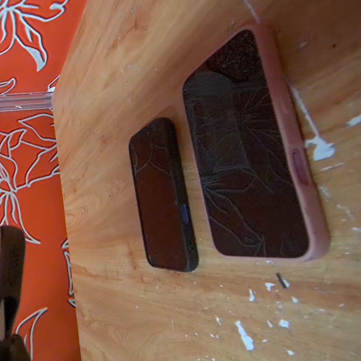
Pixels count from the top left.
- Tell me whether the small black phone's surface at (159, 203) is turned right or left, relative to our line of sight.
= left
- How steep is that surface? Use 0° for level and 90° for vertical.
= 1 degree
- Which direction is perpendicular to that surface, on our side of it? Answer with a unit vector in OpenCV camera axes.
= [-0.80, 0.06, -0.60]
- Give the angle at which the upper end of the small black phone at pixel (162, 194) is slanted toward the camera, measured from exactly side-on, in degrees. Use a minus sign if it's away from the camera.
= -4
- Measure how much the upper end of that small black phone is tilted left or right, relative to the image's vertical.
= left by 8 degrees
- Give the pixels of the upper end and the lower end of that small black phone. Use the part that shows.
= (151, 119) and (172, 271)
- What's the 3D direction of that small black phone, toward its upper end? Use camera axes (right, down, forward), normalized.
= [-0.14, -0.99, 0.09]
